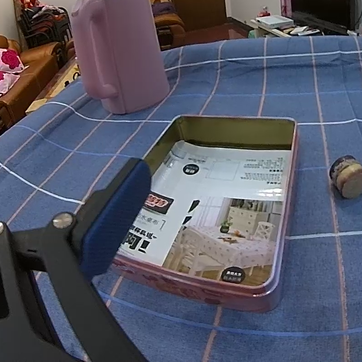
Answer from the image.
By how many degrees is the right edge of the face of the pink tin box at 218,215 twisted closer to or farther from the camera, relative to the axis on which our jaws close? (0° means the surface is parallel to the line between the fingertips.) 4° closer to the camera
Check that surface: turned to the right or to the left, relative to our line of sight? To the left
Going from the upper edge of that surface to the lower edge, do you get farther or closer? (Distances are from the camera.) Closer
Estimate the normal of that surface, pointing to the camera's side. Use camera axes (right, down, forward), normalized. (-0.22, -0.72, -0.66)
